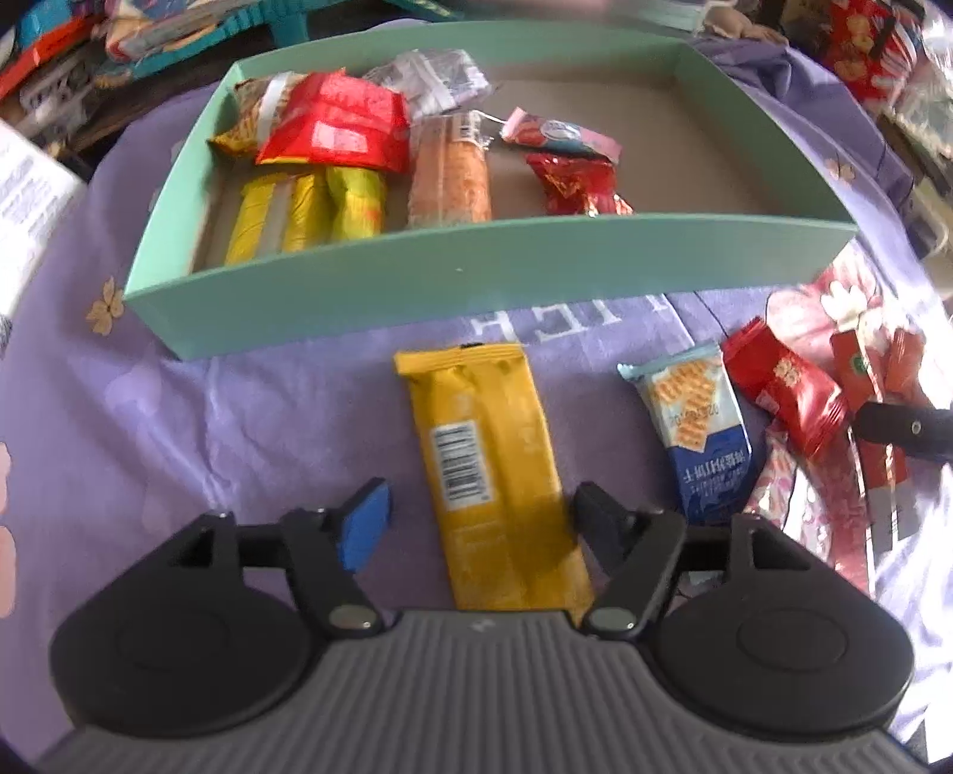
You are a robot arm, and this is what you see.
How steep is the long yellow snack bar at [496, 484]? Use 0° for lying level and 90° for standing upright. 2 deg.
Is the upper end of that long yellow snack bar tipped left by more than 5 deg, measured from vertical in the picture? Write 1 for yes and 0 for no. 1
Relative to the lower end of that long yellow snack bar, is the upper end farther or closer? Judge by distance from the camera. Farther.
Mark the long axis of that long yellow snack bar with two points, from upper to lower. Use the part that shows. [459, 334] and [534, 633]
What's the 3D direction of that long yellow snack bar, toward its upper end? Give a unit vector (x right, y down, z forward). [-0.23, -0.91, 0.36]
